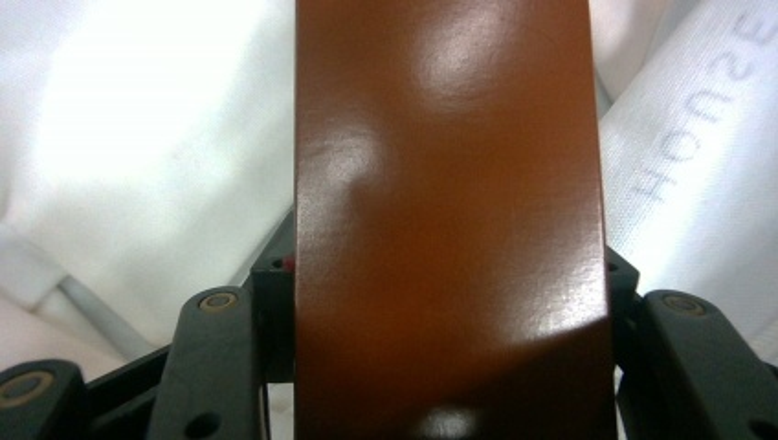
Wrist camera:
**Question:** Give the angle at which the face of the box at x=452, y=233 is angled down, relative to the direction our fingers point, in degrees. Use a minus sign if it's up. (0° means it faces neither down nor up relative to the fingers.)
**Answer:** -24

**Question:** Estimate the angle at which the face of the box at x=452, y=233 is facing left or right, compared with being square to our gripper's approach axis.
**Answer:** 1 degree left

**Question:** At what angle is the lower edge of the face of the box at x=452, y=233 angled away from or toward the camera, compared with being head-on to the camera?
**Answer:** 4 degrees toward the camera

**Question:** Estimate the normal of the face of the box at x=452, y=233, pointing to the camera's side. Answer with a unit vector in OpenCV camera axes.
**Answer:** (-0.01, -0.11, -0.99)

